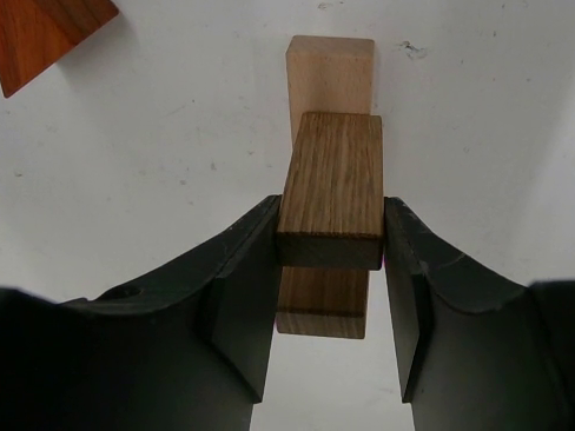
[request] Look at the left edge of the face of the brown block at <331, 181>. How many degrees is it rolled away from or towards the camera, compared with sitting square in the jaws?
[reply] towards by 2 deg
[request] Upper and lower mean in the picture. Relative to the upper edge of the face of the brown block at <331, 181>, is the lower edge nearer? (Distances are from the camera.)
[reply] yes
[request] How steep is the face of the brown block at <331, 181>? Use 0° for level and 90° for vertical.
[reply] 89 deg
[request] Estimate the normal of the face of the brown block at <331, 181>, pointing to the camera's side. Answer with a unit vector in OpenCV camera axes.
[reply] (-0.06, -0.69, -0.73)
